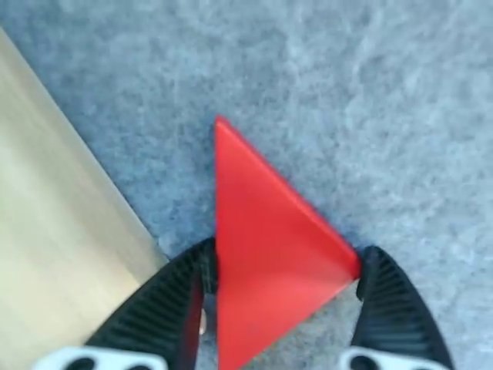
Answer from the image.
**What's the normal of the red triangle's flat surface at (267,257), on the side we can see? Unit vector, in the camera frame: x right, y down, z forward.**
[-0.09, 0.35, -0.93]

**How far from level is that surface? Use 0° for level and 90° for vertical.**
2°.

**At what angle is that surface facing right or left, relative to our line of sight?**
2° left.

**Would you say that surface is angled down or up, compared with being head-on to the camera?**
Down.

